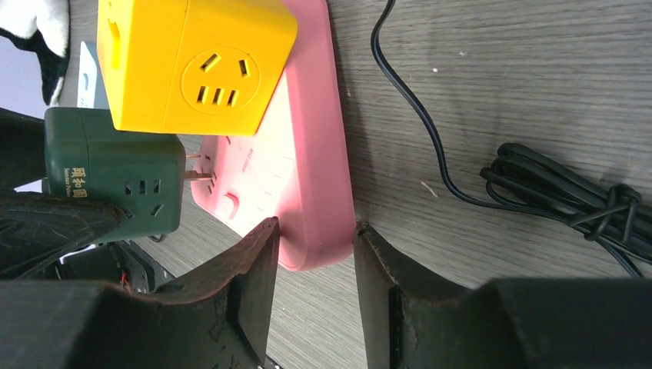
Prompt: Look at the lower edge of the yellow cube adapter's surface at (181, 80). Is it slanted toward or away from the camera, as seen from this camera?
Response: Away from the camera.

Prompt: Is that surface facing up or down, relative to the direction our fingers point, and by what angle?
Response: Down by 3 degrees.

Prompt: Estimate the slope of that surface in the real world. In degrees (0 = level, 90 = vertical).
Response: 73 degrees.

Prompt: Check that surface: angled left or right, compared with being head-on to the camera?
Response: Right.

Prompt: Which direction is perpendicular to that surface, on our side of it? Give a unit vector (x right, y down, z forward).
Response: (0.41, 0.72, -0.55)

